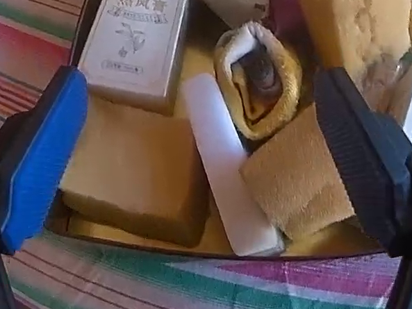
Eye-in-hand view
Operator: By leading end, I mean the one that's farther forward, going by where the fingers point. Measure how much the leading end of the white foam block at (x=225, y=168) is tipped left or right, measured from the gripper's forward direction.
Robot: left by 15 deg
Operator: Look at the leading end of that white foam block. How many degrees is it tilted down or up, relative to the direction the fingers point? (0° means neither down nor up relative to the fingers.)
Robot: up by 24 deg
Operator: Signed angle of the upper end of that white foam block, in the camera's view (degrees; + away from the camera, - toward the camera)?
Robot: 22
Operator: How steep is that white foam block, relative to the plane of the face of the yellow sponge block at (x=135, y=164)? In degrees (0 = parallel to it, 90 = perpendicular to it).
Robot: 6 deg
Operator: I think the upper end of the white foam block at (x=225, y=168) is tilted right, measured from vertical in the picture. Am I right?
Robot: no
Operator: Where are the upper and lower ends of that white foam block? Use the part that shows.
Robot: (x=195, y=75) and (x=255, y=260)
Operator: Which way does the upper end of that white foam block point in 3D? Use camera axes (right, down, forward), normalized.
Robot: (-0.26, -0.88, 0.40)
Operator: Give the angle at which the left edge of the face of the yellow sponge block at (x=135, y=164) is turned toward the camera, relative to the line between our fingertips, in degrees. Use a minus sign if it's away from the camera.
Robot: -1
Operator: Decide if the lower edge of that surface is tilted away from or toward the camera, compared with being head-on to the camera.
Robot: toward the camera
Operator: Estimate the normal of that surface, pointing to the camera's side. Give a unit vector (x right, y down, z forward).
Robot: (0.00, -0.32, -0.95)
